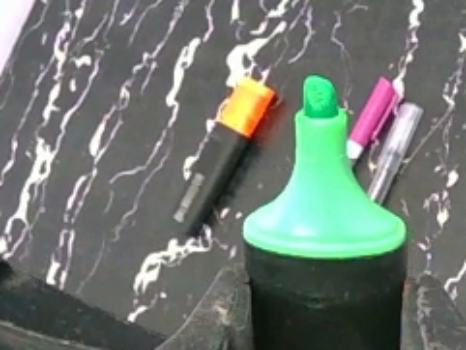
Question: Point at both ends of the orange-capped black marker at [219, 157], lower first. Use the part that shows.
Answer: [180, 233] and [258, 81]

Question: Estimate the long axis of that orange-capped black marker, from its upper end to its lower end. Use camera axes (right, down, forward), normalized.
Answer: (-0.45, 0.89, 0.09)

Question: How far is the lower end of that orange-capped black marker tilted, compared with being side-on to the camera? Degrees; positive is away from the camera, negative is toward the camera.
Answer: 5

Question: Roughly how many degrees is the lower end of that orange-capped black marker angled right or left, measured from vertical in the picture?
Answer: Left by 27 deg

